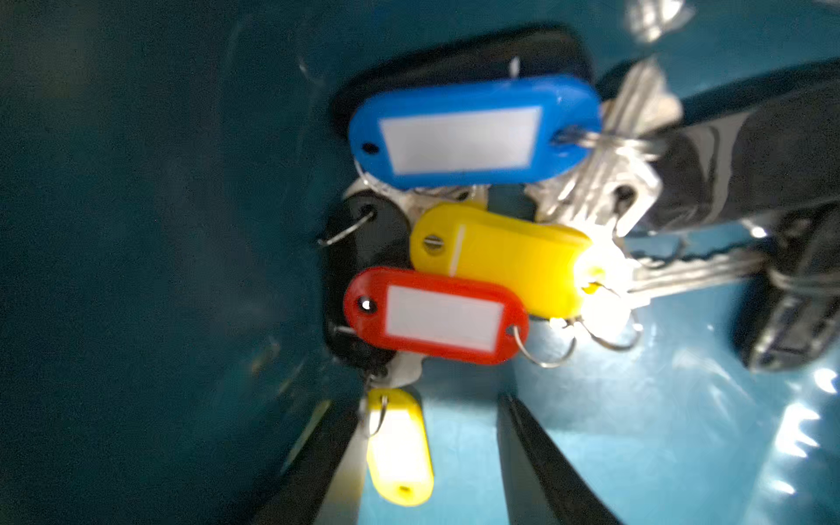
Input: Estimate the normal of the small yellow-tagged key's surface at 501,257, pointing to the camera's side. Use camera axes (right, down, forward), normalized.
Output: [-0.11, 0.29, -0.95]
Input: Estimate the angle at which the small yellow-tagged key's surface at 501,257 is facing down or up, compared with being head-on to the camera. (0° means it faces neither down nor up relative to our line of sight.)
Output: Down by 16°
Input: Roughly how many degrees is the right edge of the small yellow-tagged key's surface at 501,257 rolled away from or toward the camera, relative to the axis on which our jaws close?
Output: Toward the camera by 5°
